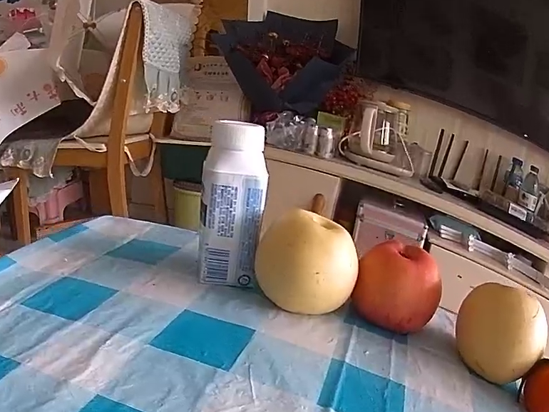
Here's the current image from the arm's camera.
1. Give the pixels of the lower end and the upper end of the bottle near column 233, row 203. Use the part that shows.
column 223, row 285 and column 241, row 122
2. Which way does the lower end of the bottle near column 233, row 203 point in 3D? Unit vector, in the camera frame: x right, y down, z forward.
(-0.17, 0.96, 0.20)
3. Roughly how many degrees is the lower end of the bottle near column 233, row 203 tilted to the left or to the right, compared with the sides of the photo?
left by 6 degrees
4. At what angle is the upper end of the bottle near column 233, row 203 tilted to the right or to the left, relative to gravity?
0 degrees
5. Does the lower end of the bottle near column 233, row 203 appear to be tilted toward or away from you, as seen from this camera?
away
